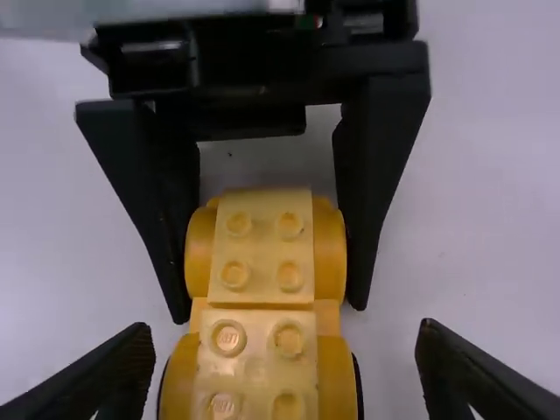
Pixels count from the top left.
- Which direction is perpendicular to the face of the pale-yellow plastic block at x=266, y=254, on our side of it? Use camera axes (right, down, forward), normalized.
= (-0.02, -0.44, -0.90)
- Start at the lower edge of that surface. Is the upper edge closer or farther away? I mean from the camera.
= farther away
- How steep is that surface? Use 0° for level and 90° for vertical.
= 2°
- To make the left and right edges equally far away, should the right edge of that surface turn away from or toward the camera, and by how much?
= turn it 4° away from the camera
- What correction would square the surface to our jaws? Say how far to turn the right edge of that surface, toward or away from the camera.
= 0°
